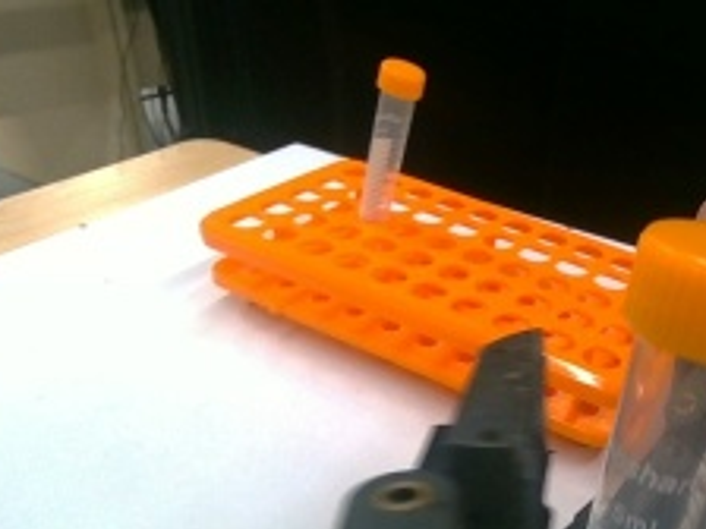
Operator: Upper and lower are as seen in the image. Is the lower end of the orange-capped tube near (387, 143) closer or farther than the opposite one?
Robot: Farther.
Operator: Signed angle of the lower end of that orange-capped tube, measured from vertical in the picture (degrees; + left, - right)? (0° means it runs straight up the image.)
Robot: 13
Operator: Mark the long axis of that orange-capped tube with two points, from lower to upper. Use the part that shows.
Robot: (370, 220) and (406, 62)
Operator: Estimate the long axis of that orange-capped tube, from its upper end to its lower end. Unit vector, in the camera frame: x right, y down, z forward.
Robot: [-0.19, 0.80, 0.57]
